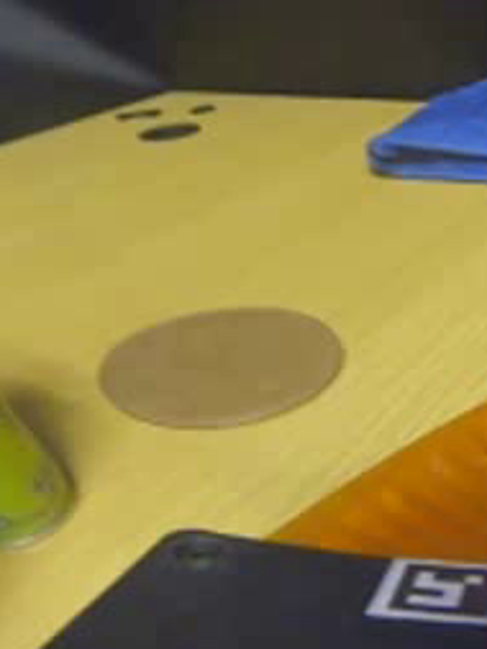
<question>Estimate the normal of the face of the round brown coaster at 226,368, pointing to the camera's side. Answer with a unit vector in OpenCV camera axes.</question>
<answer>[-0.25, -0.82, -0.51]</answer>
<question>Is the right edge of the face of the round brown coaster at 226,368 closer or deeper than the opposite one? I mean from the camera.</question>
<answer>closer</answer>
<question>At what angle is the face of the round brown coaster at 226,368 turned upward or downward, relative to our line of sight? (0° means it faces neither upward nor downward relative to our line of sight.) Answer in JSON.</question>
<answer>{"direction": "up", "degrees": 55}</answer>
